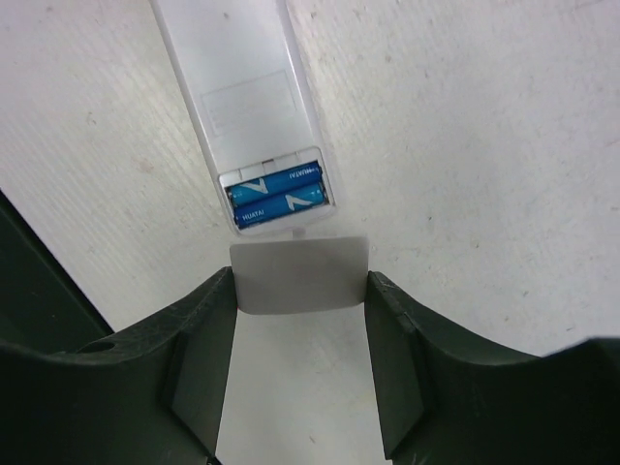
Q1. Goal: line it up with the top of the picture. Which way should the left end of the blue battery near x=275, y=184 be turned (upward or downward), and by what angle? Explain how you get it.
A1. Ends: left x=230, y=198; right x=320, y=169
Result: Turn it 18° upward

